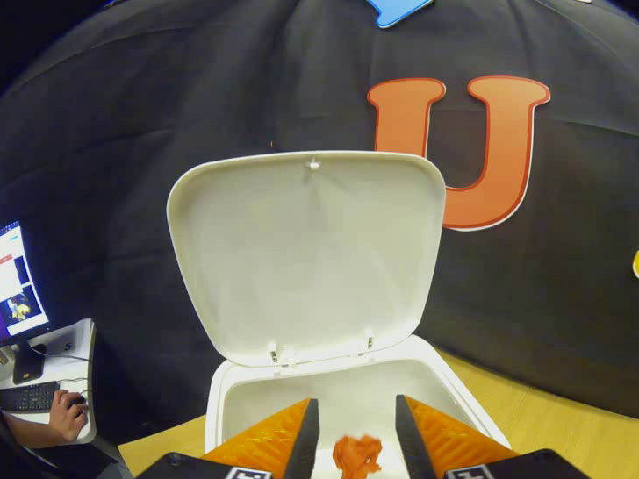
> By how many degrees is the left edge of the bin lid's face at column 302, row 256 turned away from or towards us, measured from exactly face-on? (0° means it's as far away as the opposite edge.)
8° towards us
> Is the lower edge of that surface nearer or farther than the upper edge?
Farther
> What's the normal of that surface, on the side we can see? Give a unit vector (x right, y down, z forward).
x=0.18, y=0.37, z=-0.91
